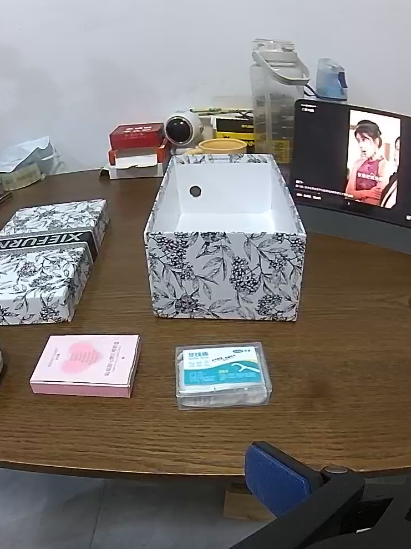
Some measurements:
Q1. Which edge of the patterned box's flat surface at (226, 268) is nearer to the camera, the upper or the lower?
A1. Upper.

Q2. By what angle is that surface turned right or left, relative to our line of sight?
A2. 0 degrees.

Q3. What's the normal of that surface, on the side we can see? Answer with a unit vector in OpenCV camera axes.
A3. [-0.04, 0.53, -0.85]

